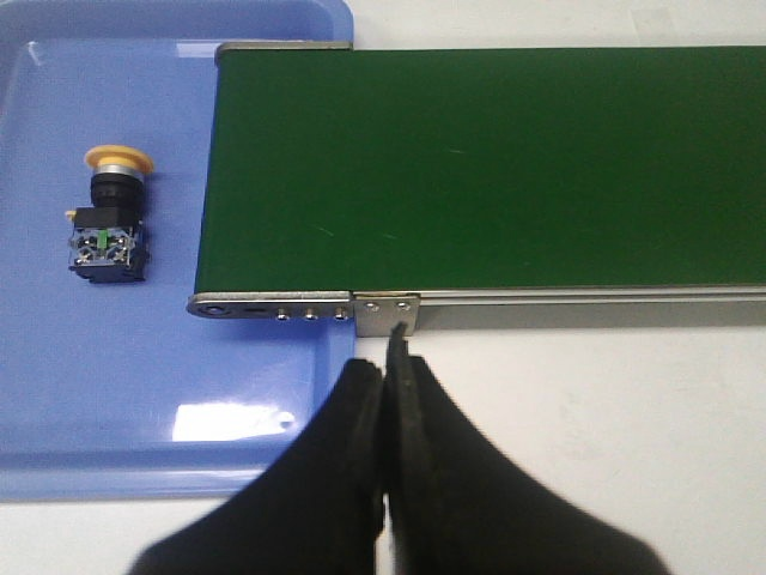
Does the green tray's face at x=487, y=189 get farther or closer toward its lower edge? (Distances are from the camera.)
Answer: closer
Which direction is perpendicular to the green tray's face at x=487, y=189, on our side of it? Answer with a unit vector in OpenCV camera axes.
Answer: (0.00, -0.35, -0.94)
